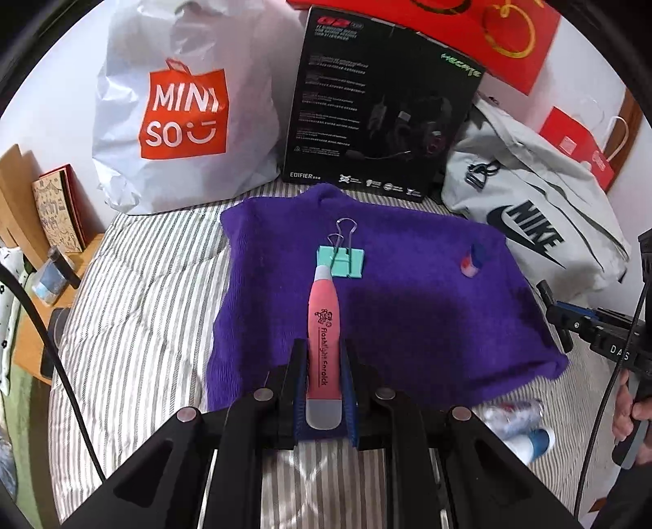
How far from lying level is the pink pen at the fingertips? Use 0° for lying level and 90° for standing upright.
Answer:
2°.
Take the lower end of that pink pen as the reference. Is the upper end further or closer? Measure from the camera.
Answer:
Further.
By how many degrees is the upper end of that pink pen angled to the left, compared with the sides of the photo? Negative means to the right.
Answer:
0
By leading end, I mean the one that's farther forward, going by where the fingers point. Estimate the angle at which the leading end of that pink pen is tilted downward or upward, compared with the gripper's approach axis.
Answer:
43° up.
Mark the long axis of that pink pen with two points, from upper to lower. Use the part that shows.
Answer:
[322, 254] and [323, 430]
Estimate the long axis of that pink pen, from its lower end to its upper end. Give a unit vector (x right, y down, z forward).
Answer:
[-0.01, -0.81, 0.58]
